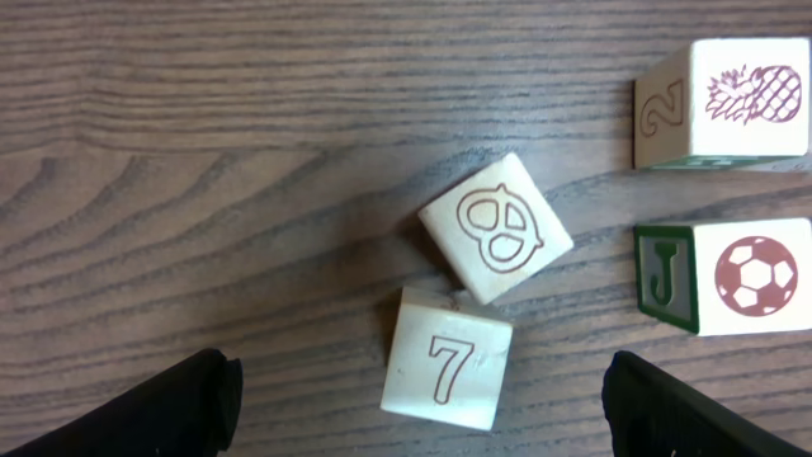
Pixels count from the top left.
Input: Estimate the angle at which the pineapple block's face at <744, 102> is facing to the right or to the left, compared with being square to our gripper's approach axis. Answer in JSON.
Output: {"direction": "left", "degrees": 3}
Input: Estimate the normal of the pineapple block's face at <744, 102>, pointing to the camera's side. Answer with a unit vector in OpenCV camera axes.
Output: x=-0.04, y=0.02, z=-1.00
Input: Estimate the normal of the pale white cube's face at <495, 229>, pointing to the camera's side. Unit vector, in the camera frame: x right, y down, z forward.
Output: x=-0.03, y=0.01, z=-1.00
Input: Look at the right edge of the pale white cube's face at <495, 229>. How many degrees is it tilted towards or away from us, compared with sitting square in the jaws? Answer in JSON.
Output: {"direction": "towards", "degrees": 2}
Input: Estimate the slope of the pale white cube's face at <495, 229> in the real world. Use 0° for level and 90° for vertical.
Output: 1 deg
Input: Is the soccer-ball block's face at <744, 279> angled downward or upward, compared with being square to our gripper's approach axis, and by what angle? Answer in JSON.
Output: {"direction": "up", "degrees": 24}
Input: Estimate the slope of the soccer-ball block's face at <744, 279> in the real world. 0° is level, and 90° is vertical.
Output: 1 deg
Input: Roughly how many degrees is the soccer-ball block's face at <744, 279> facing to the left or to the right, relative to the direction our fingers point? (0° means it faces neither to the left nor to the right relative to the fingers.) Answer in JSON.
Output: {"direction": "left", "degrees": 1}
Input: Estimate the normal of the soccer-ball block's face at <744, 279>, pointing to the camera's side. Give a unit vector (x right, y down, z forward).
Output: x=-0.02, y=0.03, z=-1.00
